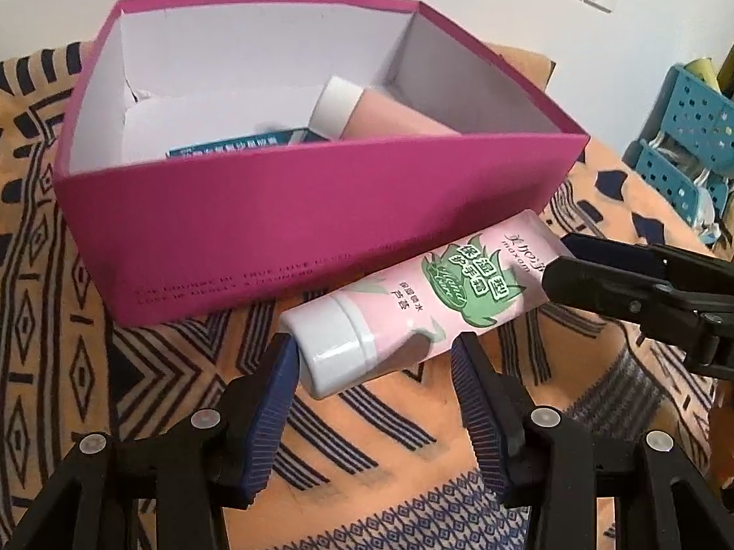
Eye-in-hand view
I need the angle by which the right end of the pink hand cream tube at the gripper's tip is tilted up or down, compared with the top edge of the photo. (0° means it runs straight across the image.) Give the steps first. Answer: Ends: right (561, 237); left (293, 363)
Result: up by 25°
